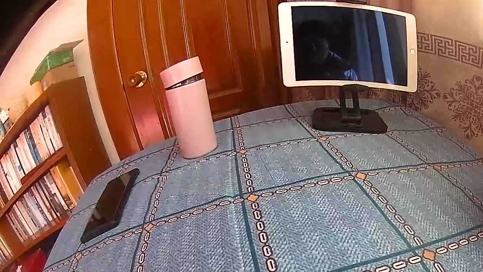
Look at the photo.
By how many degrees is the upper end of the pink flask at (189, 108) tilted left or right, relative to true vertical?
1° right.
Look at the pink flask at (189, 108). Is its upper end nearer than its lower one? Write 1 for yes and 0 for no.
1
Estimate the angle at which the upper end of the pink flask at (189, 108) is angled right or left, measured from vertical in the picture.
12° left.
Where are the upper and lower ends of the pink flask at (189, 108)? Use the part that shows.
(180, 61) and (201, 156)
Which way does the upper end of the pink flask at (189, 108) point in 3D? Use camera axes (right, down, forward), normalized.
(-0.17, -0.93, -0.34)
